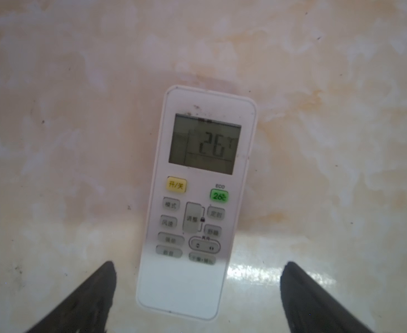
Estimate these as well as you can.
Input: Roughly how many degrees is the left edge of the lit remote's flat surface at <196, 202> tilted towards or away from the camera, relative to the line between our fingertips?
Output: away from the camera by 2 degrees
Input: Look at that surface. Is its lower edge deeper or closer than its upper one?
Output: deeper
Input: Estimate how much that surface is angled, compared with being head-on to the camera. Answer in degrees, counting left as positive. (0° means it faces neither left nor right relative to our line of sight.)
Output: 2
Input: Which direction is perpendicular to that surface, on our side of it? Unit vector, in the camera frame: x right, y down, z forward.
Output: [0.00, 0.12, -0.99]
